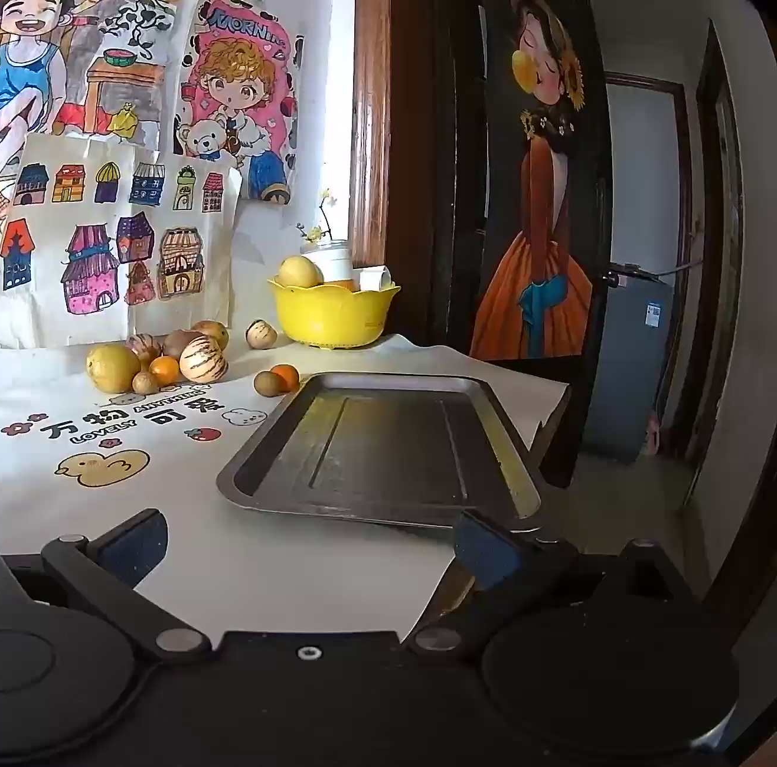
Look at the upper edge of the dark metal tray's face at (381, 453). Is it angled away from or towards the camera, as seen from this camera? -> away
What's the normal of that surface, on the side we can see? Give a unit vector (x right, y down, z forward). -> x=0.05, y=-0.96, z=-0.29
